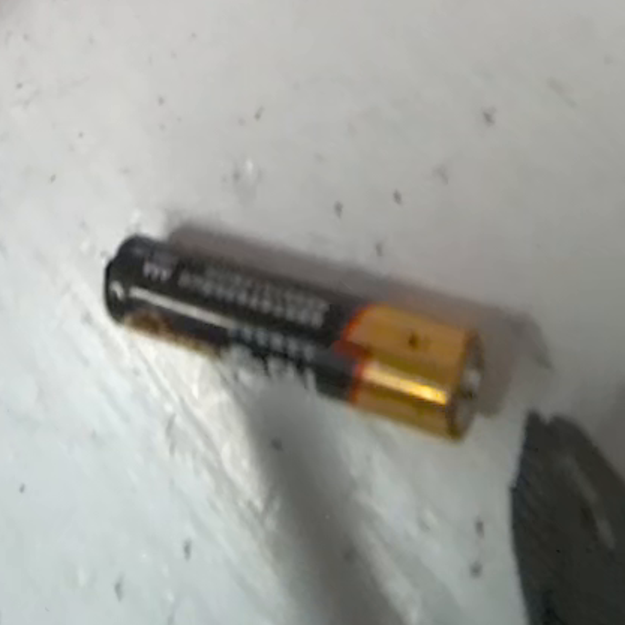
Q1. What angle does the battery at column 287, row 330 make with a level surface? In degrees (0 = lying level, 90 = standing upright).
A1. 0°

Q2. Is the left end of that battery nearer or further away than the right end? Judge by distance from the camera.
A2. further away

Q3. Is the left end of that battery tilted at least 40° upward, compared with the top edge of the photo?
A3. nope

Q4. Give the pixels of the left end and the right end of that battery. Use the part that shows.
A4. column 105, row 271 and column 479, row 392

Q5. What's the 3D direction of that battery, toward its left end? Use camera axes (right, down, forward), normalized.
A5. [-0.90, -0.23, 0.37]

